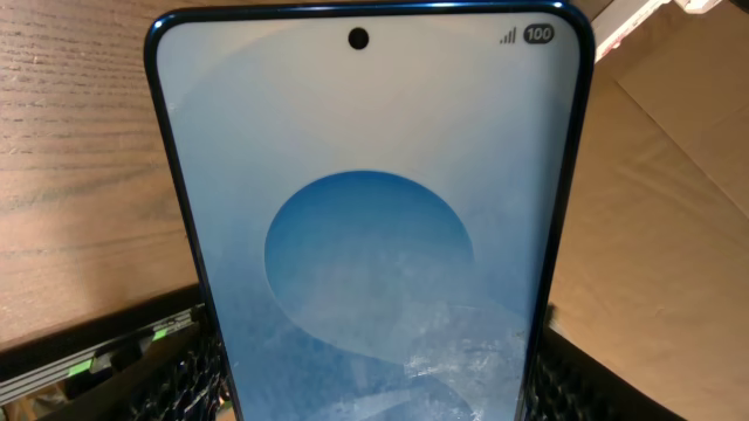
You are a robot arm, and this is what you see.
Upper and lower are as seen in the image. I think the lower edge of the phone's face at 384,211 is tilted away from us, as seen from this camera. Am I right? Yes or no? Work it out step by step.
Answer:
Normal (right, down, forward): [-0.06, 0.37, -0.93]
Result: yes
